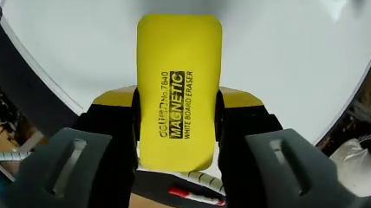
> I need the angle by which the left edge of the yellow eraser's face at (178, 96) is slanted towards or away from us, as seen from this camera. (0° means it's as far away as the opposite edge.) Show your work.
Normal (right, down, forward): x=0.08, y=0.32, z=-0.94
Result: 2° towards.
